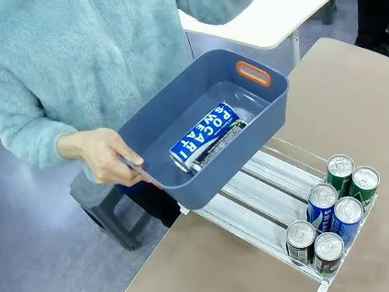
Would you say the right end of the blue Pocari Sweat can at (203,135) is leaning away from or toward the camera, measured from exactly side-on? away
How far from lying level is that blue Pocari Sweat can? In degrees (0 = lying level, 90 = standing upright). 2°
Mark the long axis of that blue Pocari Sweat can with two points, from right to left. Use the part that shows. (232,109) and (174,162)
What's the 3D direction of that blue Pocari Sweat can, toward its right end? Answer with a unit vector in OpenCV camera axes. [0.71, -0.67, 0.22]
